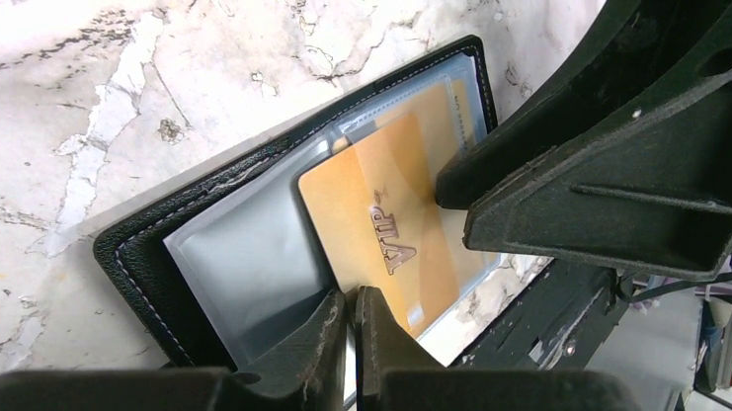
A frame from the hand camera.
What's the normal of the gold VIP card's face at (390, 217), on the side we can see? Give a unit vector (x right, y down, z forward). [0.66, 0.06, -0.74]
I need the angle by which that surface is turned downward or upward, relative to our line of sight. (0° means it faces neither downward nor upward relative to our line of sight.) 7° downward
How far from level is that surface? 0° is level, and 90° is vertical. 3°
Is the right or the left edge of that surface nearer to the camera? the left edge
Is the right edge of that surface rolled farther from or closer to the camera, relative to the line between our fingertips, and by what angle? 42° farther from the camera
